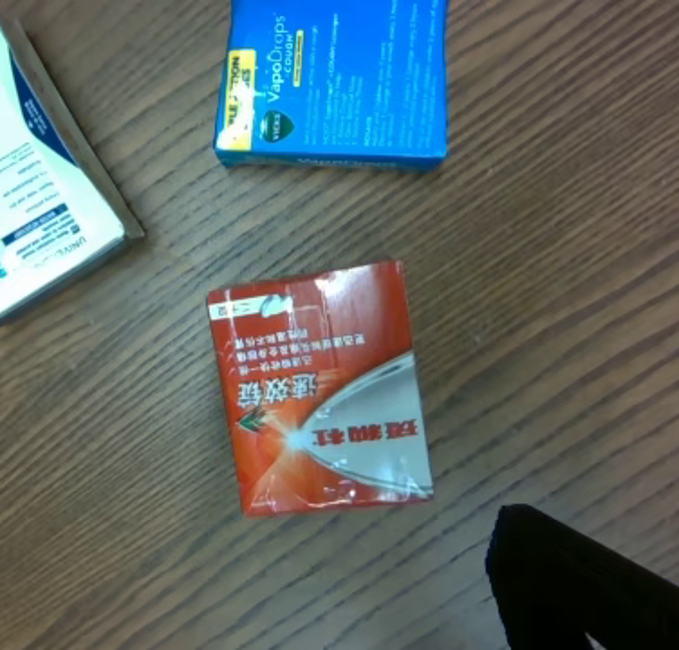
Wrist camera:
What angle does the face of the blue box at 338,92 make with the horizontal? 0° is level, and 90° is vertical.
4 deg
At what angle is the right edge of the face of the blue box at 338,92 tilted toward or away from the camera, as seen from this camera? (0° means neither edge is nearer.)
away by 4 deg
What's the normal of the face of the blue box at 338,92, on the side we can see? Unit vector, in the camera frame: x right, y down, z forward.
(0.08, 0.14, -0.99)
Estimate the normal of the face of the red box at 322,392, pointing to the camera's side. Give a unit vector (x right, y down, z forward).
(0.07, 0.07, -1.00)
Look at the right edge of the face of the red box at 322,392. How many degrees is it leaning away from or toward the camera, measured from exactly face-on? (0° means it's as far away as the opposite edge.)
away by 2 deg
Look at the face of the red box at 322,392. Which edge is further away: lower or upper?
lower
